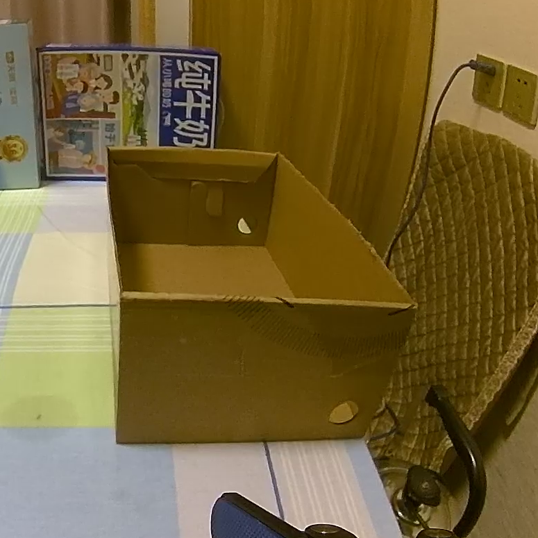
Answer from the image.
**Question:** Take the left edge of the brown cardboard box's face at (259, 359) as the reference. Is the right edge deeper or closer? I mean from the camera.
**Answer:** deeper

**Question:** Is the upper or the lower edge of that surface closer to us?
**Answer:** the upper edge

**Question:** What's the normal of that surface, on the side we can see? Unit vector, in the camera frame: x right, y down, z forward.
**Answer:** x=0.28, y=0.48, z=-0.84

